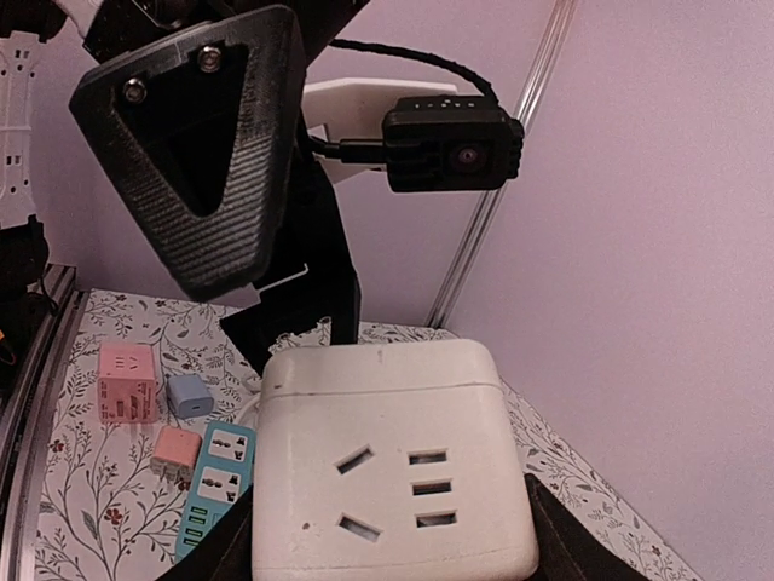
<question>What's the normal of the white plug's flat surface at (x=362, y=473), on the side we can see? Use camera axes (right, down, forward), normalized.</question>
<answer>[0.03, -0.68, -0.73]</answer>
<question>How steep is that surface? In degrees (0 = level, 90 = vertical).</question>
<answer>32 deg.</answer>
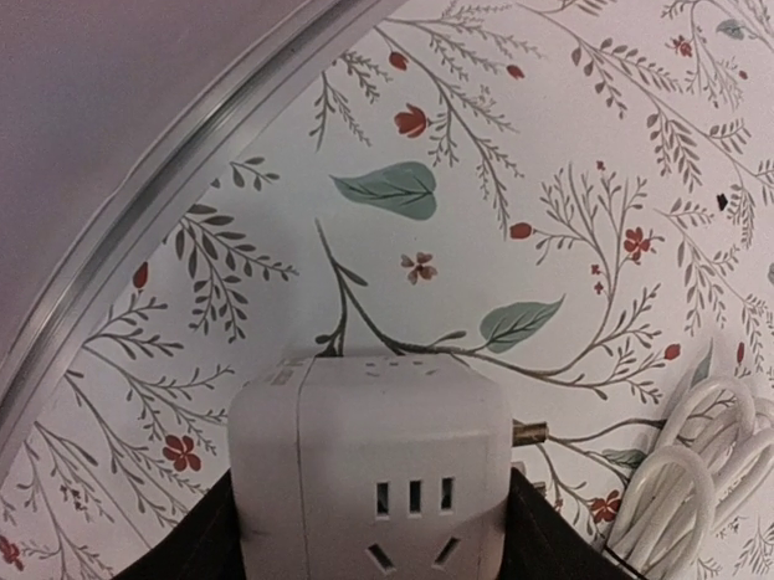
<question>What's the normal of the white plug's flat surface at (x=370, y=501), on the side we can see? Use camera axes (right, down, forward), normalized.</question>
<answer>[0.08, -0.02, -1.00]</answer>
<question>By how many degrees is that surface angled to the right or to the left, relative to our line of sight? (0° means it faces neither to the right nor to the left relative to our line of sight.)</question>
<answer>To the right by 3 deg.</answer>
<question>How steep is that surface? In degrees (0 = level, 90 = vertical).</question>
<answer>1 deg.</answer>
